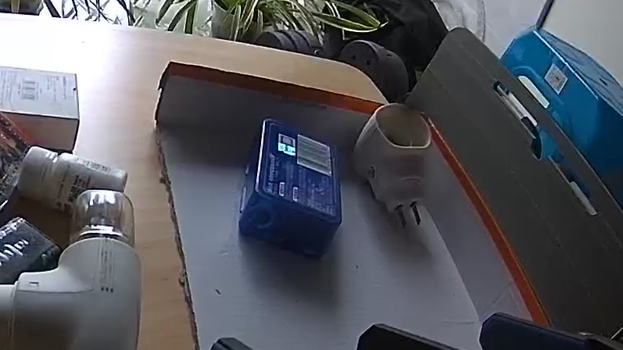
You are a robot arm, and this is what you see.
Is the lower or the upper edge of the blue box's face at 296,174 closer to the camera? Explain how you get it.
Normal (right, down, forward): [0.39, -0.74, -0.55]
Result: Lower.
